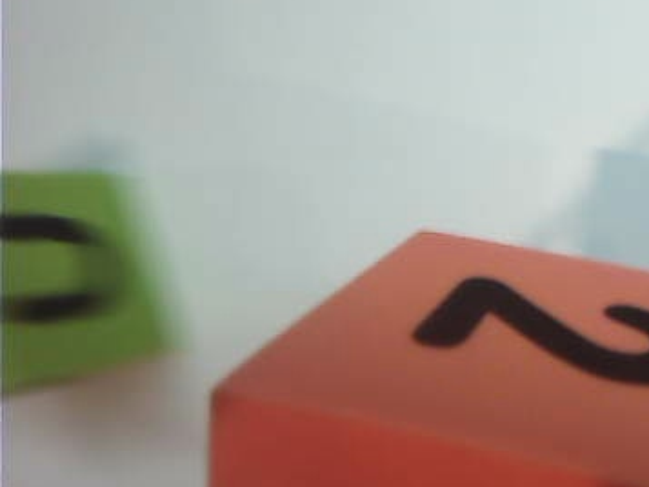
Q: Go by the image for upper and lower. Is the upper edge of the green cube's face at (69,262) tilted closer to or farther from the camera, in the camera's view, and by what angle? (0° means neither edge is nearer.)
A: 29° farther.
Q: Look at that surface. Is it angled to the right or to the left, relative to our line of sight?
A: Right.
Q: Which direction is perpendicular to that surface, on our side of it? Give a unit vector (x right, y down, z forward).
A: (0.48, -0.48, -0.73)
